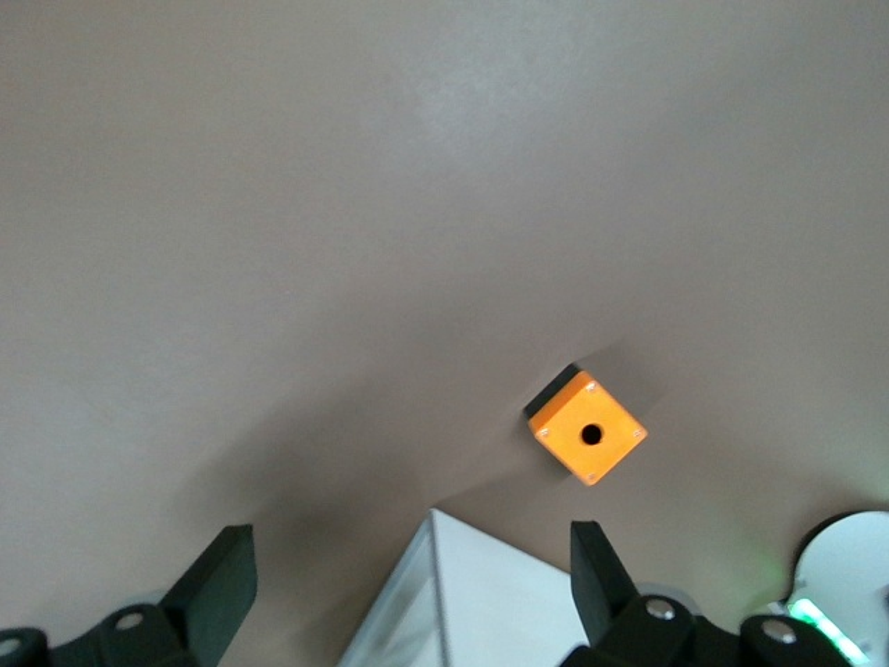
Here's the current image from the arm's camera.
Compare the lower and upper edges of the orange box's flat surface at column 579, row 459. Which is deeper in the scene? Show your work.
Normal (right, down, forward): [0.04, 0.21, -0.98]
Result: the lower edge
